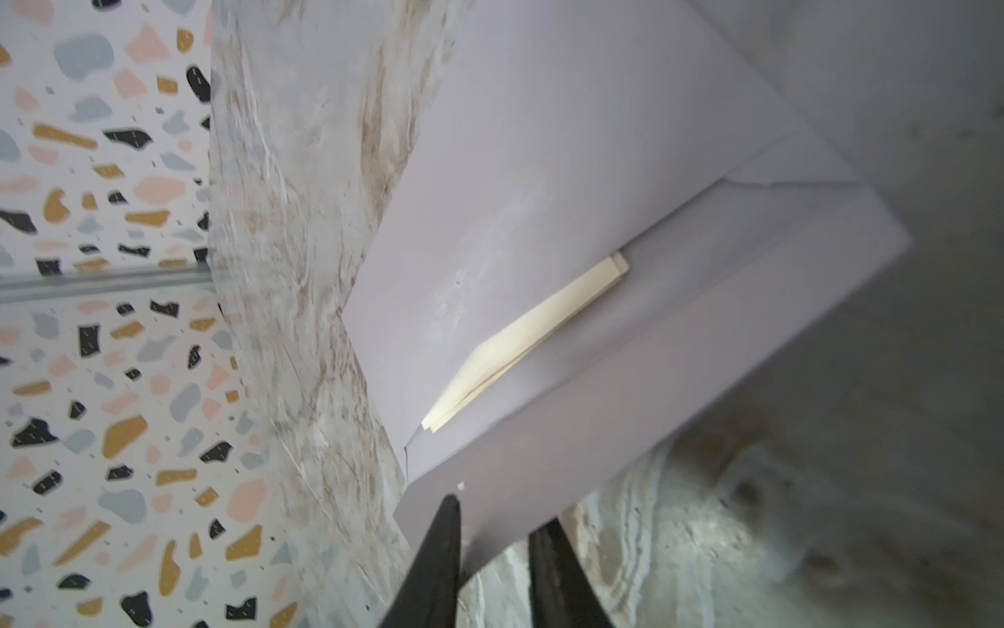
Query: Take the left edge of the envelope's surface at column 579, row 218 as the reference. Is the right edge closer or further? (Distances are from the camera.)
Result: closer
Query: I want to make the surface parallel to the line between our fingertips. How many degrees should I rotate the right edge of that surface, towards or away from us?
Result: turn it 46° away from us
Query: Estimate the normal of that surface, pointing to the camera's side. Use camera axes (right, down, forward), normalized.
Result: x=-0.69, y=0.17, z=-0.70
